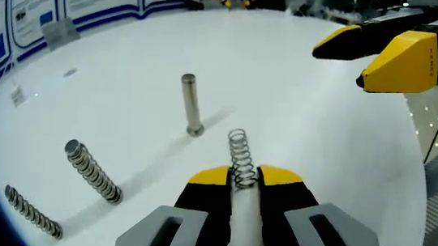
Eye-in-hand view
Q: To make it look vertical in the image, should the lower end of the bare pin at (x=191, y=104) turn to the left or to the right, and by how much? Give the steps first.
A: Ends: lower (x=196, y=135); upper (x=187, y=73)
Result: turn it 8° left
